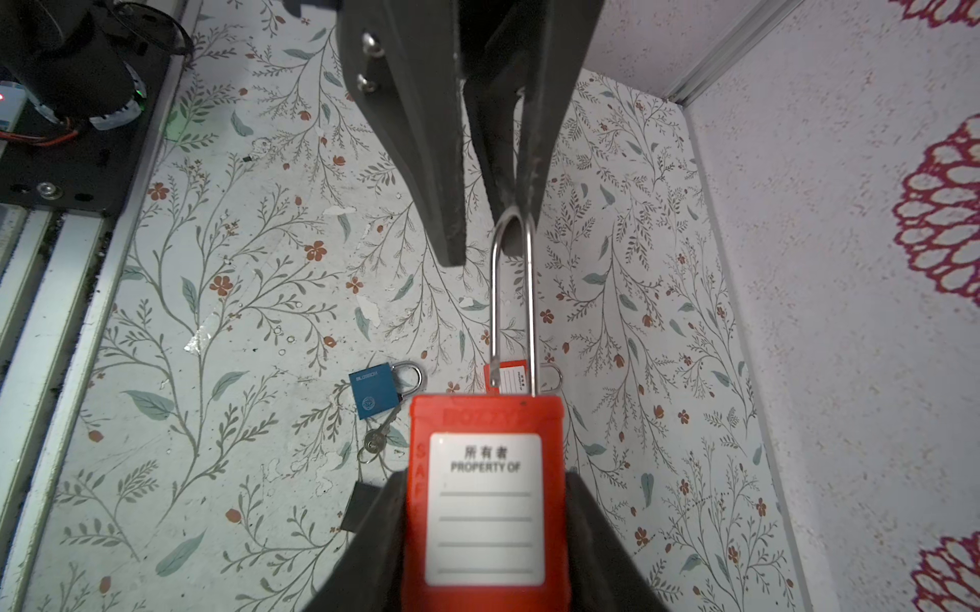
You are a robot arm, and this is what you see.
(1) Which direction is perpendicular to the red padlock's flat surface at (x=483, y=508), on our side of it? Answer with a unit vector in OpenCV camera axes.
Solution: x=0.04, y=-0.19, z=-0.98
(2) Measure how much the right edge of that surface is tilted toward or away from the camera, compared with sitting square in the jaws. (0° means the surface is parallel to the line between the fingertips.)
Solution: 1 deg away.
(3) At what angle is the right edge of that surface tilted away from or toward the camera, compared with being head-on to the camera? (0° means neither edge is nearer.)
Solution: 2 deg away.
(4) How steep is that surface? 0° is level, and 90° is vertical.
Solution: 20 deg.
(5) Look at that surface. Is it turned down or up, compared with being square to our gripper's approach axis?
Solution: Up.
